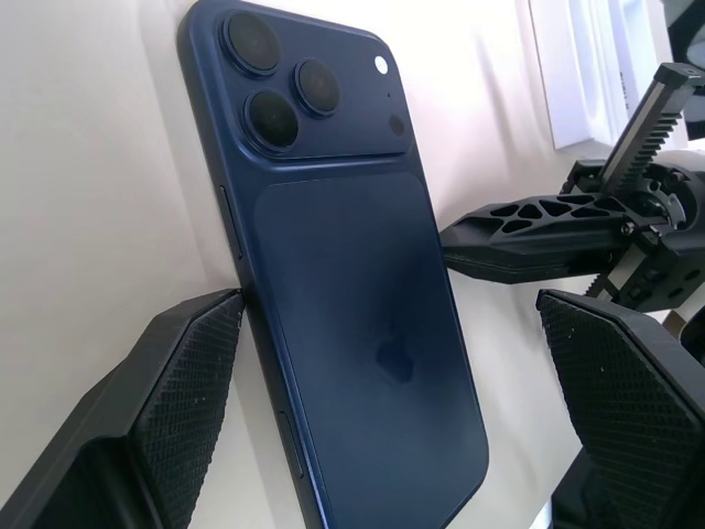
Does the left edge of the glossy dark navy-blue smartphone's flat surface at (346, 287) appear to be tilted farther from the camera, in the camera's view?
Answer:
no
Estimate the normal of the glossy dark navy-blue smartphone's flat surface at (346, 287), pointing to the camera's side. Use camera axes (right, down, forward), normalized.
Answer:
(0.68, -0.10, -0.73)
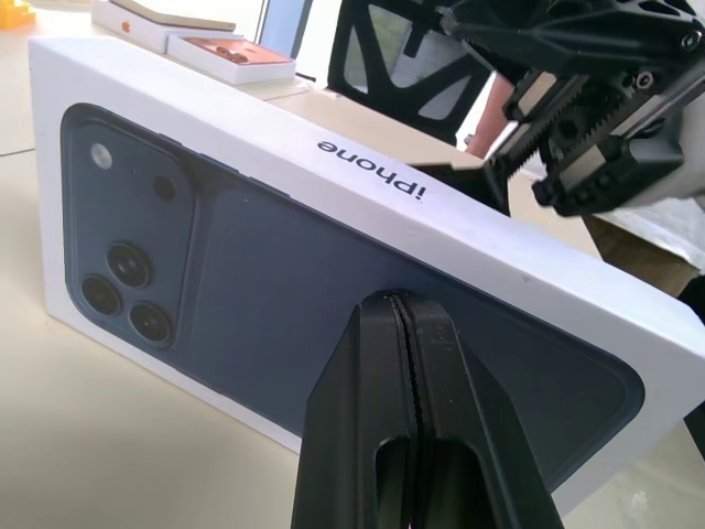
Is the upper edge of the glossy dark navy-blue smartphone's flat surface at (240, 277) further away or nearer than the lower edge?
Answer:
nearer
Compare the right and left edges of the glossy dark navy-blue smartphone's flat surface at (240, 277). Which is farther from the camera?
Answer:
left
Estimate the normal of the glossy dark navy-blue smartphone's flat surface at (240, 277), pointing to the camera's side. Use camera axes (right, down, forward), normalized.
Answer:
(-0.27, 0.41, -0.87)
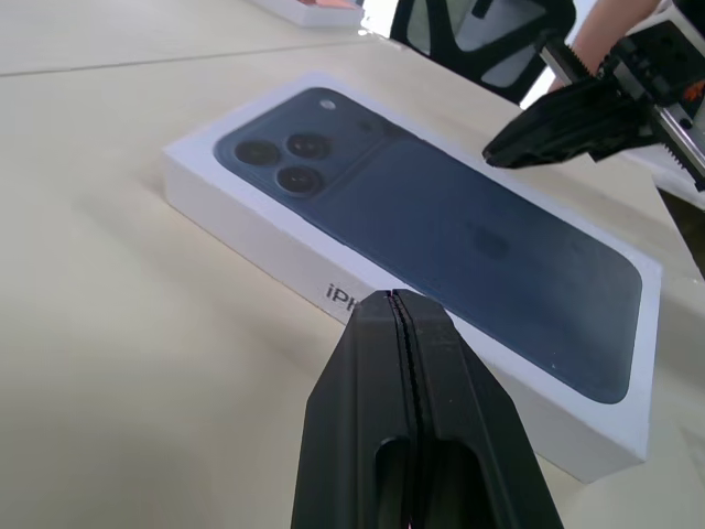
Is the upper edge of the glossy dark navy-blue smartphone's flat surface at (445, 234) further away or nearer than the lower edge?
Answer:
further away
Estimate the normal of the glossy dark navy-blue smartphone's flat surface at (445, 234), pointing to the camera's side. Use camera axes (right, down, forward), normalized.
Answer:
(0.28, -0.67, -0.69)
